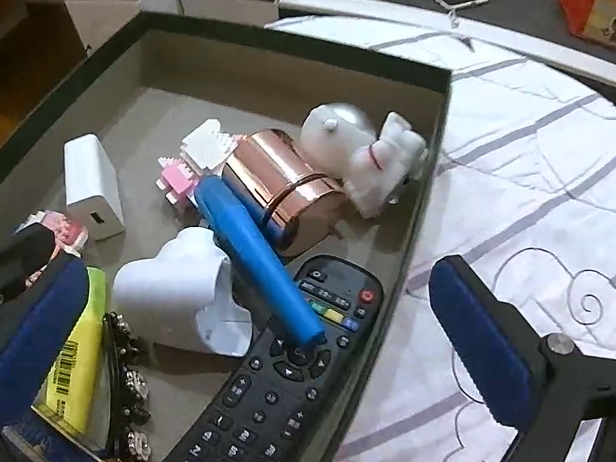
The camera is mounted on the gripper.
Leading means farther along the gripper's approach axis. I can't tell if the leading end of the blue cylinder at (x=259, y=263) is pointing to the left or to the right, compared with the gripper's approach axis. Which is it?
left
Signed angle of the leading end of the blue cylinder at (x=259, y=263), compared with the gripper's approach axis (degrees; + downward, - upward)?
-27
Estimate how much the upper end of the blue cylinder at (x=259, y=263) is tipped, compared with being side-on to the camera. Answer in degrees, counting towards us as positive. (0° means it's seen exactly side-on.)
-28
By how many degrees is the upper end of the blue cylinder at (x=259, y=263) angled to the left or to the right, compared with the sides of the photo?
left by 34 deg
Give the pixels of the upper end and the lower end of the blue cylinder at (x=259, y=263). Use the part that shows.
(x=203, y=178) and (x=316, y=345)
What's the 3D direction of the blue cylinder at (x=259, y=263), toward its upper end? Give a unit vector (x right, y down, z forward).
x=-0.56, y=-0.70, z=0.44
